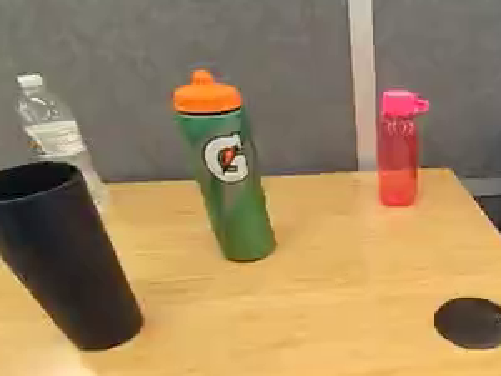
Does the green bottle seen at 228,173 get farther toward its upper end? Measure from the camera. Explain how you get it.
Ends: upper 200,70; lower 252,260
Axis, lower to upper (right, down, forward): [-0.17, -0.92, -0.34]
Result: no

